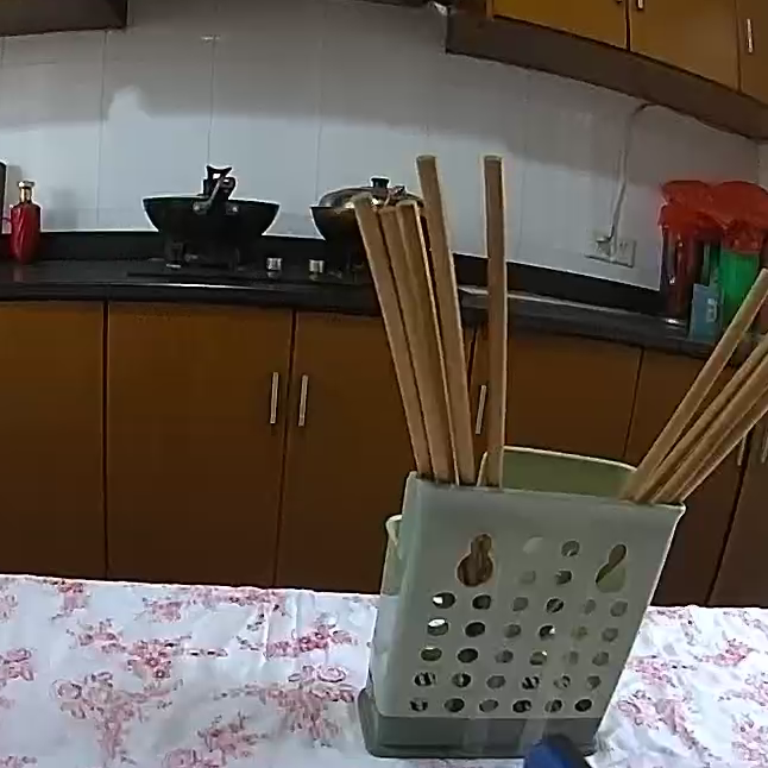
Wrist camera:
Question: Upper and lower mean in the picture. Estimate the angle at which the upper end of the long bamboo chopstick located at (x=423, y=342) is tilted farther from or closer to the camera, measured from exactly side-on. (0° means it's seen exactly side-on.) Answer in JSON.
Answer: {"direction": "closer", "degrees": 29}

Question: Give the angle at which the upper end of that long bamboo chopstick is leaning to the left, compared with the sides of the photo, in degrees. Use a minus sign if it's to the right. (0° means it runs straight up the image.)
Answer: 10

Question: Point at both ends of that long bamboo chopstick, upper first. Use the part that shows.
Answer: (x=395, y=202) and (x=445, y=483)

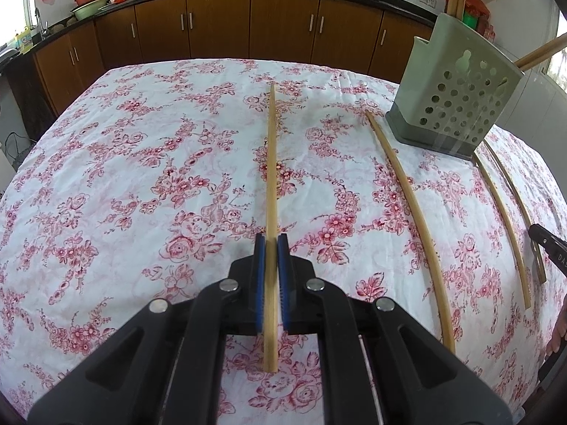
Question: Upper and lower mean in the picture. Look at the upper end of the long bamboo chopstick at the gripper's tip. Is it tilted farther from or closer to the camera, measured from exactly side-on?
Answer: farther

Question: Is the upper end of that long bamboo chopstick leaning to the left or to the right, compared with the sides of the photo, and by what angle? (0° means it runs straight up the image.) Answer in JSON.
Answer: {"direction": "none", "degrees": 0}

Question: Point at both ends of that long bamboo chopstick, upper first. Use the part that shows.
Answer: (x=272, y=82) and (x=270, y=372)

